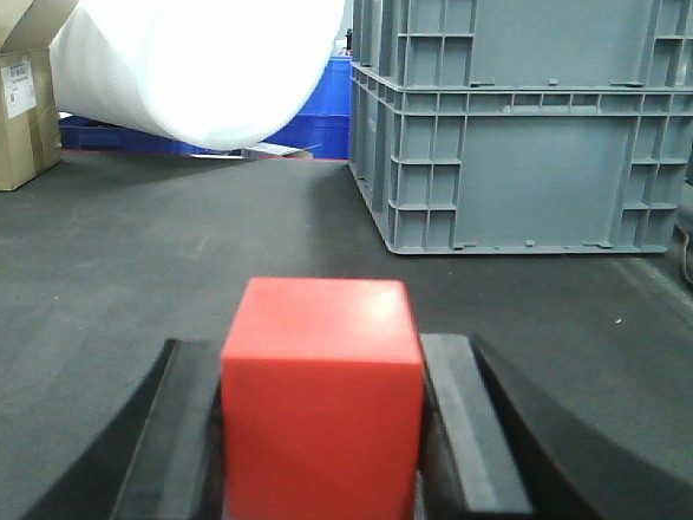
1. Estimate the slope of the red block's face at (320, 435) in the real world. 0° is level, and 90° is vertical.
88°
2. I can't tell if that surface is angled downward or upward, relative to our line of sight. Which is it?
downward
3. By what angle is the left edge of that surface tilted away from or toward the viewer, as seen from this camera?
toward the viewer by 1°
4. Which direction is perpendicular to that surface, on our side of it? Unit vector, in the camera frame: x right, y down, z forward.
(0.05, 0.41, -0.91)
